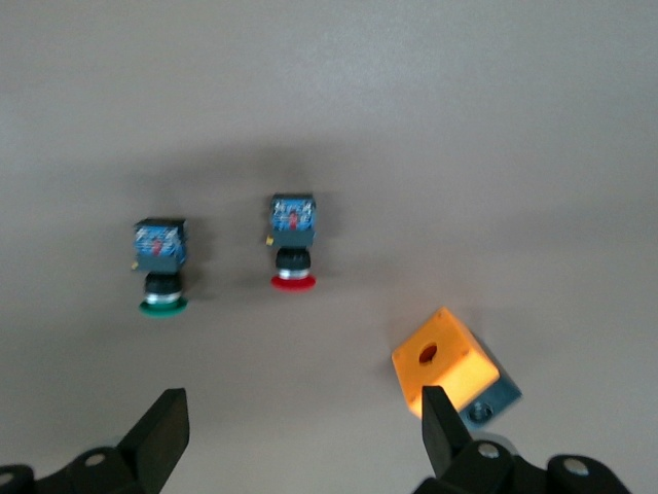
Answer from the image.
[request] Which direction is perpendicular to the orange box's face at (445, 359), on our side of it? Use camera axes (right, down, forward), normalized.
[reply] x=-0.74, y=-0.63, z=-0.24
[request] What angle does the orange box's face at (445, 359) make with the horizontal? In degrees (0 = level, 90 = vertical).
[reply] 90 degrees
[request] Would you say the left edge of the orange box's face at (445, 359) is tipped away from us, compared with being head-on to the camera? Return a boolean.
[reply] True
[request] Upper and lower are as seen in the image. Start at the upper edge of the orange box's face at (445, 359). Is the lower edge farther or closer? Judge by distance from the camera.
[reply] Closer
